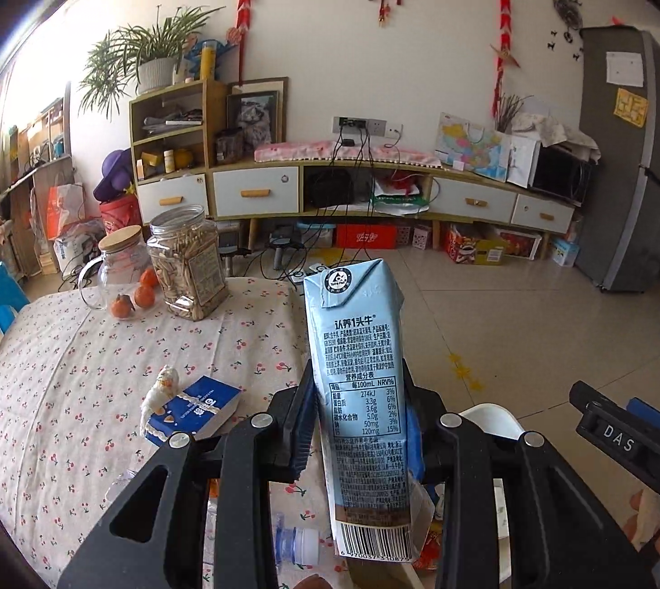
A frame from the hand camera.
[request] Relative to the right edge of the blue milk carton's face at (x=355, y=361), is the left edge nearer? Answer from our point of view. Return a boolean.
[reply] false
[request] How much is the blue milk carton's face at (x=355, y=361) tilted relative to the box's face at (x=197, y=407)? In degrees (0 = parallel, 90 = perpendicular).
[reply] 63 degrees
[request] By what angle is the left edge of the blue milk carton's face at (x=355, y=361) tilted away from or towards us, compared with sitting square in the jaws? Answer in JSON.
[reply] {"direction": "away", "degrees": 14}
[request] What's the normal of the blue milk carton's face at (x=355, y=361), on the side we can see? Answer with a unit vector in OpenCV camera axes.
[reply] x=-0.32, y=-0.22, z=-0.92
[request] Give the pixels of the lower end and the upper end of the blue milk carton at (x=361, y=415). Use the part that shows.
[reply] (x=375, y=565) and (x=348, y=261)
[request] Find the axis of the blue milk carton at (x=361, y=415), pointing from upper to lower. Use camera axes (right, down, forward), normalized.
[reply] x=0.06, y=0.96, z=-0.29
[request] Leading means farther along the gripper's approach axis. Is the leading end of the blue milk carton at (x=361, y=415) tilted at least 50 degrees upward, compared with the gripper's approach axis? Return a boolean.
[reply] true
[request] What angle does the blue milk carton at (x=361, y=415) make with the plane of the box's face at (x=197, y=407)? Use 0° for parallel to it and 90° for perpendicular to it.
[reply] 56 degrees
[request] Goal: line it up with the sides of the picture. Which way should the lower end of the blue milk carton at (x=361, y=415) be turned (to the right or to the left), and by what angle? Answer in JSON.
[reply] {"turn": "left", "degrees": 5}
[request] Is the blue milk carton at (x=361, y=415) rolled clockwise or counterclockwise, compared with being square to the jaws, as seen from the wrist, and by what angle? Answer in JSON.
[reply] {"direction": "CCW", "degrees": 6}
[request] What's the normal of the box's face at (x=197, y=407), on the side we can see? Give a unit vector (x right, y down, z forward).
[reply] x=0.09, y=-0.95, z=-0.28
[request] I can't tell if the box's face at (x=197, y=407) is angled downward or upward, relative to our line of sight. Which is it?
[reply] up
